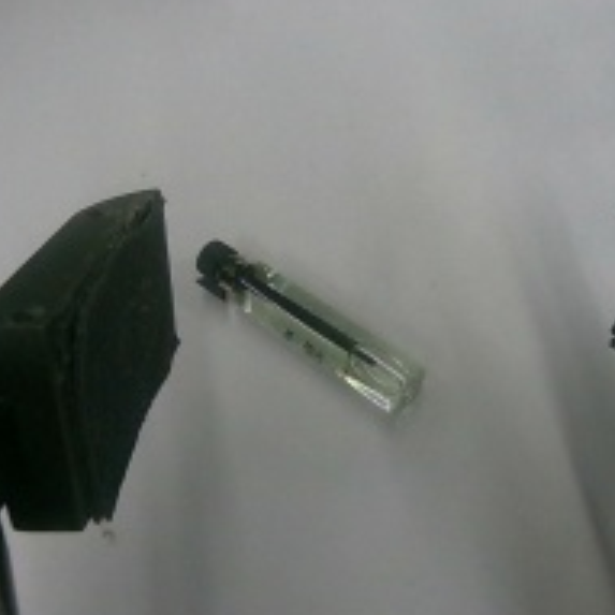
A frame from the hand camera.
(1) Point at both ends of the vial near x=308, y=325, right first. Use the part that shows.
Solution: x=415, y=396 and x=201, y=254
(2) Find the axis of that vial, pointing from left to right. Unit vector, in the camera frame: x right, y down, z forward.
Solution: [0.80, 0.52, -0.30]
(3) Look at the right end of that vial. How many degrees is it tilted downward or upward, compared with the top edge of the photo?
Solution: 34° down
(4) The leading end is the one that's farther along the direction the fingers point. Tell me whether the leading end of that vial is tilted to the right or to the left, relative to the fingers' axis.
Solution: left
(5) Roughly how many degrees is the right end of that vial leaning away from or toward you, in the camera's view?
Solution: 17° toward
